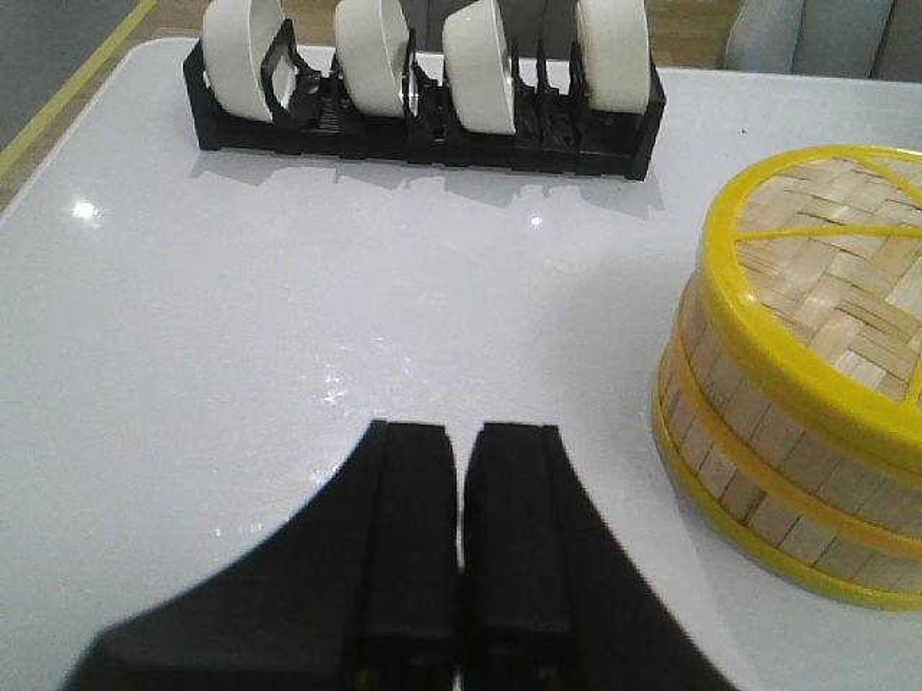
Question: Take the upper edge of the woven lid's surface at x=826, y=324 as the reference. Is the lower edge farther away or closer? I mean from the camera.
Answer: Closer.

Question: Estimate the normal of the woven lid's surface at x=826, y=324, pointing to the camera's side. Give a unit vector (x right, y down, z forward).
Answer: x=-0.23, y=-0.55, z=-0.80

